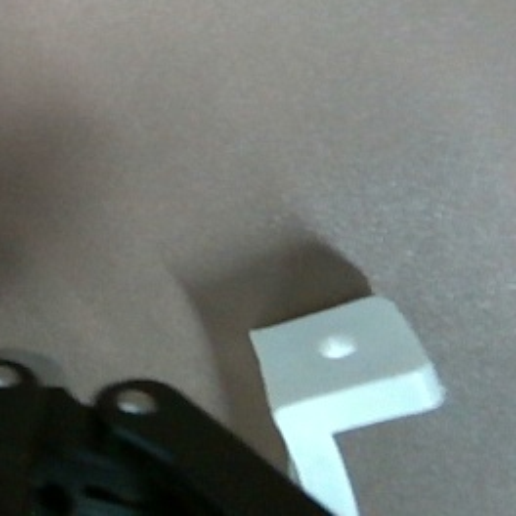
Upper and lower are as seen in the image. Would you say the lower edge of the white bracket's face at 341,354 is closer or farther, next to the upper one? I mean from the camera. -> Closer
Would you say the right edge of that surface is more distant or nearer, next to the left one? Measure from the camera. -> Nearer
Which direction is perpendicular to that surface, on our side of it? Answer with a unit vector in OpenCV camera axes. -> [-0.31, -0.83, -0.46]
